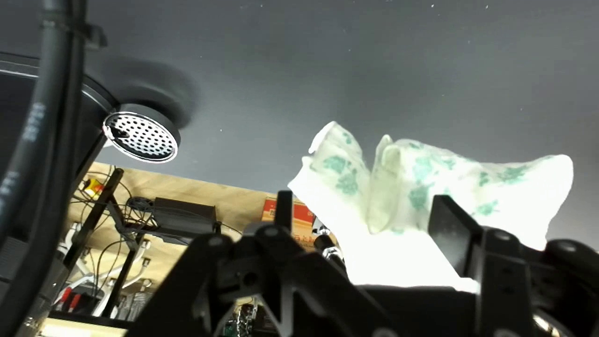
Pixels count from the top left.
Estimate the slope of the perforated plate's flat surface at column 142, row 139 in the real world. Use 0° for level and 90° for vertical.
1°

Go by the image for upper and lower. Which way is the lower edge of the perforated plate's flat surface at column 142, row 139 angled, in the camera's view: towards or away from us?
away from us

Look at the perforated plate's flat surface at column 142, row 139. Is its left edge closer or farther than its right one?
farther

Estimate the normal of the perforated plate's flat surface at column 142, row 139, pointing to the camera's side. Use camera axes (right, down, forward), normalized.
x=-0.10, y=0.77, z=-0.63

